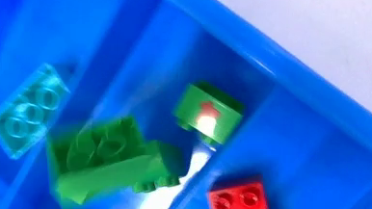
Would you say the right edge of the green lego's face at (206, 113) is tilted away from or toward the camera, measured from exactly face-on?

Toward.

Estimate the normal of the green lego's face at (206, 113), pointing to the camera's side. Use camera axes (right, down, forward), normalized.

[-0.22, 0.03, -0.97]

